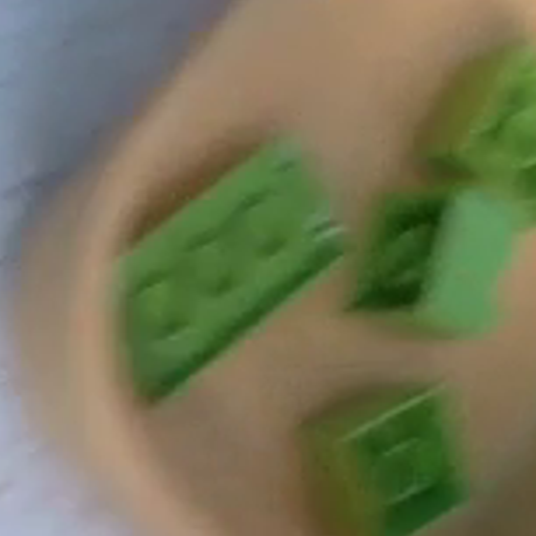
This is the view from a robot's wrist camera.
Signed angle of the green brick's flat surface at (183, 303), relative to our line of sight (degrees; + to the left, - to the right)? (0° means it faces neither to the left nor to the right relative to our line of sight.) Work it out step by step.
Normal (right, down, forward): [0.54, -0.09, -0.84]
Result: -29
